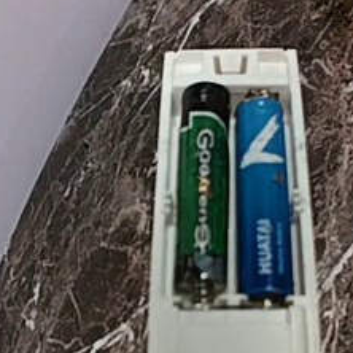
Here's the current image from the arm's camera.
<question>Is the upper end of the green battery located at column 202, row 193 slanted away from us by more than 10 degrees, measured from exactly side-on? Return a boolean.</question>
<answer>True</answer>
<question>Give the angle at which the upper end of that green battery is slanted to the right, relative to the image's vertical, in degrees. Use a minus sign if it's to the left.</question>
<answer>0</answer>
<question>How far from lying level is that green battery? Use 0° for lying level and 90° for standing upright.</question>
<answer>4 degrees</answer>
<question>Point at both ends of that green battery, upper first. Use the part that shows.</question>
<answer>column 203, row 83 and column 202, row 302</answer>
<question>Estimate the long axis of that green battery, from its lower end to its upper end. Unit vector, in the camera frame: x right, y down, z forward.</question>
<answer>x=0.03, y=-0.86, z=0.50</answer>
